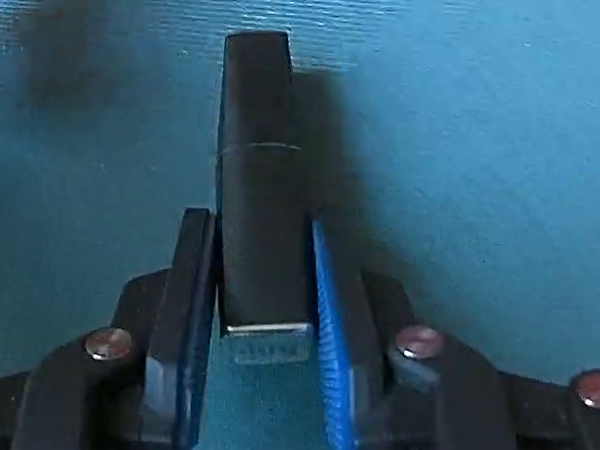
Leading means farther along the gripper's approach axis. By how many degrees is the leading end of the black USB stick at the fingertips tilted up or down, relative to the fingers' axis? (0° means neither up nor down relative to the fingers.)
up by 30°

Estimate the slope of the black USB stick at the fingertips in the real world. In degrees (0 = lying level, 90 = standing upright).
5°

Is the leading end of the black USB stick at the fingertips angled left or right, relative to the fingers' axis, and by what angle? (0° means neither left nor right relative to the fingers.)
left by 2°

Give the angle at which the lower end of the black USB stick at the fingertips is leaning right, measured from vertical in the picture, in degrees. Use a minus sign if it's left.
2

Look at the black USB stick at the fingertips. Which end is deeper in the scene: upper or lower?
upper

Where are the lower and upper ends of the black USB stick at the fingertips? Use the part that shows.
(271, 361) and (257, 31)

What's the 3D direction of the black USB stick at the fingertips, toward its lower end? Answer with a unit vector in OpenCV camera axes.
(0.07, 0.86, -0.51)

